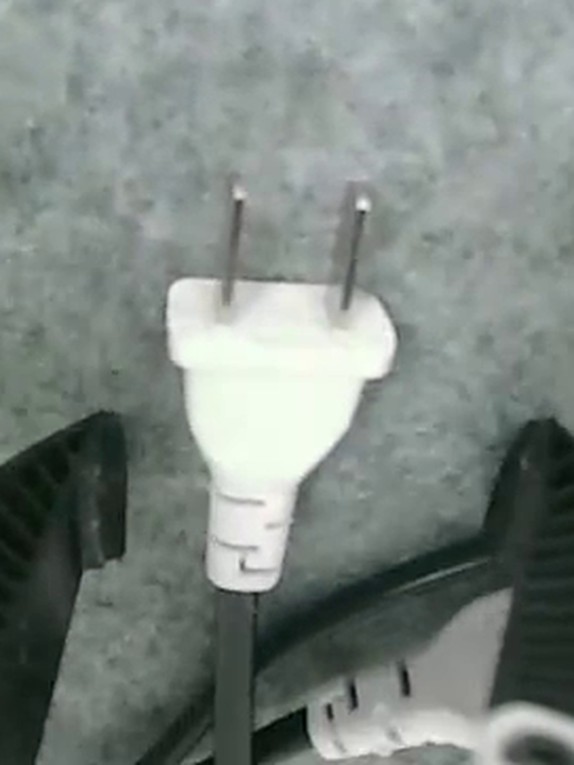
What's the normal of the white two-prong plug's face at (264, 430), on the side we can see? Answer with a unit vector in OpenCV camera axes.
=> x=0.07, y=0.47, z=-0.88
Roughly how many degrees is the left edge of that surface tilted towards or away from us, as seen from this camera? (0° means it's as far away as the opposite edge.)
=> 3° towards
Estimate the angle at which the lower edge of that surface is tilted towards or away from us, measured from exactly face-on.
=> 31° away
